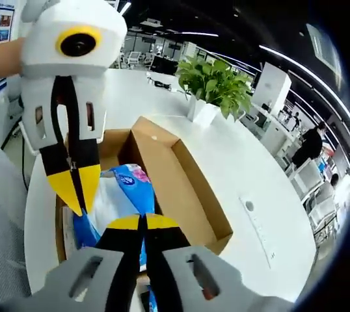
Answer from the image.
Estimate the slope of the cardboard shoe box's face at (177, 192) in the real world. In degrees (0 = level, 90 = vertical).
29 deg
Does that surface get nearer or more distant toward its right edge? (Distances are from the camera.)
more distant
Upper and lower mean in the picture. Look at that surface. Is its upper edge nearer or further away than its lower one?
further away
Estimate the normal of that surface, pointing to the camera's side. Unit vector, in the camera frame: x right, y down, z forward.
[0.70, -0.64, -0.32]
